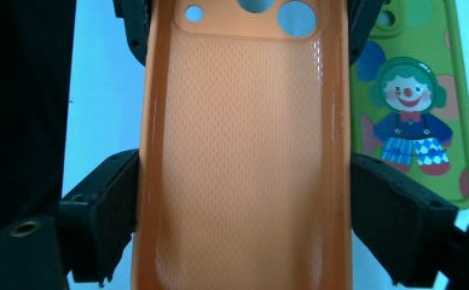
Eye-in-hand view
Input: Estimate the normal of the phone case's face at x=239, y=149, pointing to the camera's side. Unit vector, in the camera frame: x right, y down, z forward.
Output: x=0.10, y=-0.15, z=-0.98
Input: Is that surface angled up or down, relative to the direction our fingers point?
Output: up
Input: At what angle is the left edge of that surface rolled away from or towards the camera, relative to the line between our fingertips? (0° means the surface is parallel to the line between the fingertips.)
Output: 1 degree towards the camera
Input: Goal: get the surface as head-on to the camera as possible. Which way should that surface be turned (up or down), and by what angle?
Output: turn it 8 degrees down
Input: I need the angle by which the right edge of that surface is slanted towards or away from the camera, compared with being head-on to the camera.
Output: 7 degrees away from the camera
